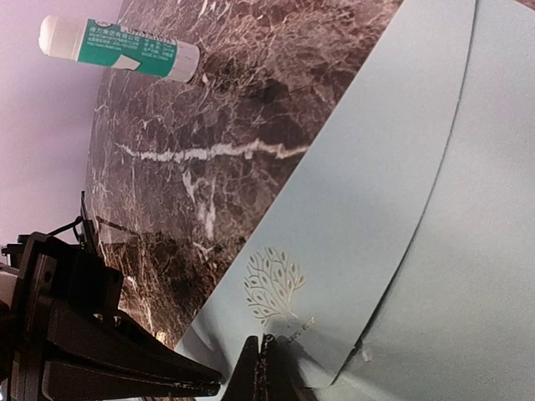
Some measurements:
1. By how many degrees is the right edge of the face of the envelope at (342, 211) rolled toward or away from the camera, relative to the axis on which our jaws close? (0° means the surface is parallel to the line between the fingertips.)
Toward the camera by 49 degrees
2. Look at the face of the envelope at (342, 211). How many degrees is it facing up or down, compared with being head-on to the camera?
0 degrees
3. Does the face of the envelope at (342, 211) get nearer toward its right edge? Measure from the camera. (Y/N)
Y
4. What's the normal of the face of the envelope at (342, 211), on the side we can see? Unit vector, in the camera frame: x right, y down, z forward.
[-0.74, -0.03, -0.67]
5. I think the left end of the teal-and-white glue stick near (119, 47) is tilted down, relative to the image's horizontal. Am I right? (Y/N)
N
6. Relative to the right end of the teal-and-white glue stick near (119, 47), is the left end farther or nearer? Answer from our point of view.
Nearer
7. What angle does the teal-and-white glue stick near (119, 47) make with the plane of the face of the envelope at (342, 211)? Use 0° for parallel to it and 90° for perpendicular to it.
90 degrees
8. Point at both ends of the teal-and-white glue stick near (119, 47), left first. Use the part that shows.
(39, 34) and (197, 67)
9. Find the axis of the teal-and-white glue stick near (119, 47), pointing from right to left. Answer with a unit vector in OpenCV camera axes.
[-0.74, -0.02, -0.67]
